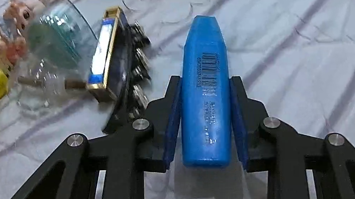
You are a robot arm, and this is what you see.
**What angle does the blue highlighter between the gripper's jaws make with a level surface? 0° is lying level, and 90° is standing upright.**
2°

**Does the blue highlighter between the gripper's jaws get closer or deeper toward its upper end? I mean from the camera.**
deeper

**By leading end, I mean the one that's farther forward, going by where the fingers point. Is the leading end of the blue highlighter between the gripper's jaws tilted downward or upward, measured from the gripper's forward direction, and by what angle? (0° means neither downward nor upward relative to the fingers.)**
33° up

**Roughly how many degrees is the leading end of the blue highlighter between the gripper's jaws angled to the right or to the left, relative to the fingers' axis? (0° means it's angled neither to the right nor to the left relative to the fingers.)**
2° left

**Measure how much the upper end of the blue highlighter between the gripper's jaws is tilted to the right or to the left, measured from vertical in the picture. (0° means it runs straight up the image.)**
2° left

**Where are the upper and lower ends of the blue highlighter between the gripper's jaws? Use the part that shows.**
column 203, row 16 and column 208, row 167

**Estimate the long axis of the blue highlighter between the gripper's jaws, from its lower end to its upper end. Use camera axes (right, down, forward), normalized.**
x=0.04, y=-0.91, z=0.40

